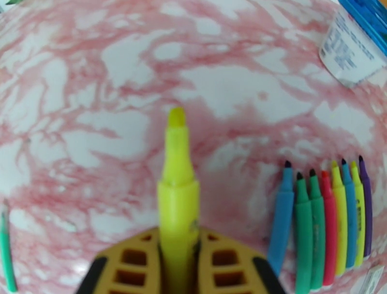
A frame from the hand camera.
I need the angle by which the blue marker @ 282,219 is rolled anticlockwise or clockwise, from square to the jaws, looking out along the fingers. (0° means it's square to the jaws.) 12 degrees clockwise
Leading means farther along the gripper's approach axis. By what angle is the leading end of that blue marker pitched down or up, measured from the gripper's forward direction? 47 degrees up
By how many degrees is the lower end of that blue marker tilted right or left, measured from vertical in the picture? 9 degrees left
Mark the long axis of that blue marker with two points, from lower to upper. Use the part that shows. 270,275 and 288,160
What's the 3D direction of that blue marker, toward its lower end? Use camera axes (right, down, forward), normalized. [-0.13, 0.96, -0.23]
